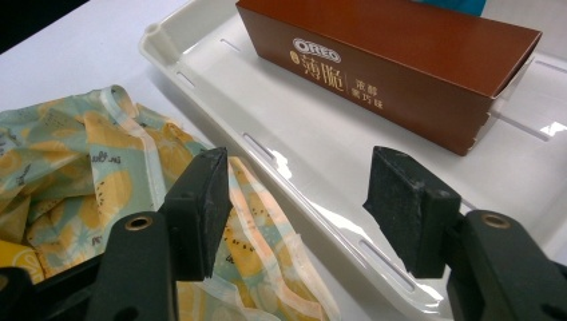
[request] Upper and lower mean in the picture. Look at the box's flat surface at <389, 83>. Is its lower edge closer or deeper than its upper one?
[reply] Deeper.
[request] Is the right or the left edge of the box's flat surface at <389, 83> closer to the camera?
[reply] Right.
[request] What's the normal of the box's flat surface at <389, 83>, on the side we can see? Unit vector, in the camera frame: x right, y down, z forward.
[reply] x=-0.66, y=0.72, z=-0.23
